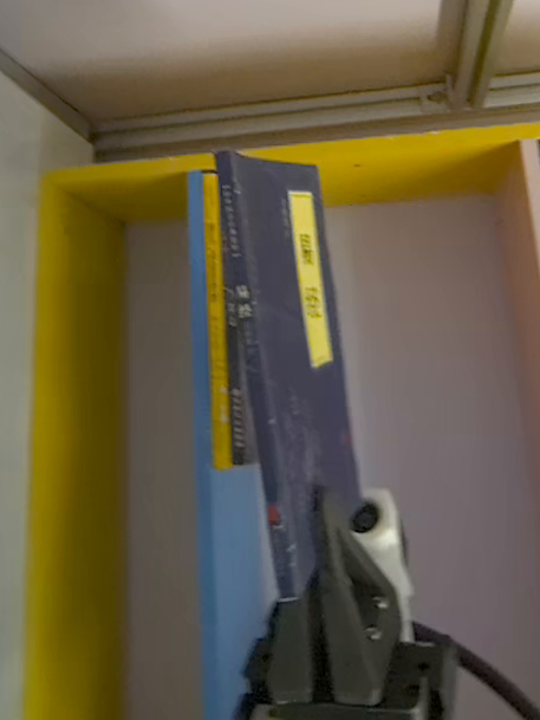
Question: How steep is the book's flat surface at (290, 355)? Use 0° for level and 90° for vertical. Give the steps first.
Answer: Normal (right, down, forward): (0.92, -0.07, -0.38)
Up: (0.99, -0.05, -0.16)
Result: 13 degrees

